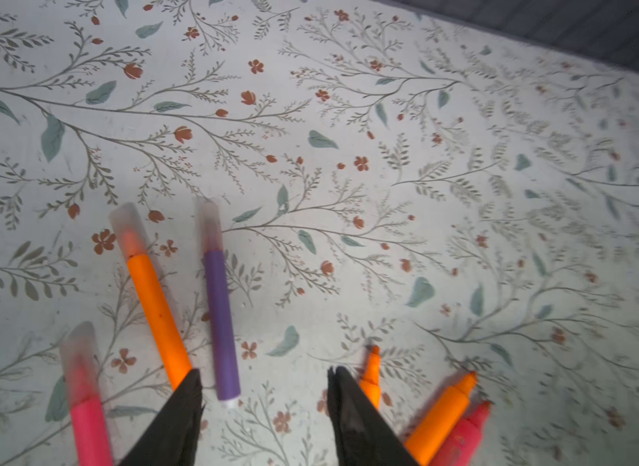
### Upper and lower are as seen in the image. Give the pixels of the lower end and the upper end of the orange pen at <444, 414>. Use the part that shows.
<413, 458> and <474, 371>

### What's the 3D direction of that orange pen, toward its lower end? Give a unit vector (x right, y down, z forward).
(-0.70, 0.50, -0.51)

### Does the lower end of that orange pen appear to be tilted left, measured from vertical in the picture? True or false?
True.

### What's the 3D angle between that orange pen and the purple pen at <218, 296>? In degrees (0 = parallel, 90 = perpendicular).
64°.

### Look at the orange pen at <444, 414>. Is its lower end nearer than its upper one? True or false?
True.

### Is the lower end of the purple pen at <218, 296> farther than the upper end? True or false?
False.

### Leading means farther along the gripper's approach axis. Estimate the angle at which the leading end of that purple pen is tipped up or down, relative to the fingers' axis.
Up by 43°.

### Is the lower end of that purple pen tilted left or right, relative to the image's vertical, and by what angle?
Right by 6°.

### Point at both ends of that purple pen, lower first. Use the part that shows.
<230, 408> and <208, 199>

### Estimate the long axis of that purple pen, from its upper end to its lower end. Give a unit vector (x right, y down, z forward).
(0.24, 0.93, -0.29)

